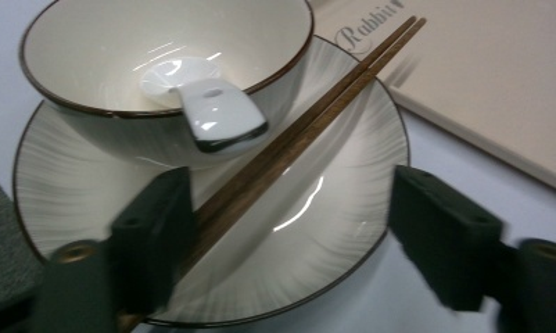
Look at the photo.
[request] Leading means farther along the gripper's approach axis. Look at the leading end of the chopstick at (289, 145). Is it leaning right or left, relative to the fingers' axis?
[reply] right
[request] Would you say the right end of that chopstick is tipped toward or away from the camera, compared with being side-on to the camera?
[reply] away
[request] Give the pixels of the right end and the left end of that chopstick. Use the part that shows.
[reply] (421, 16) and (172, 260)
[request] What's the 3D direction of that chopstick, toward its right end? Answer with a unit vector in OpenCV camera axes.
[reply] [0.62, -0.62, 0.49]
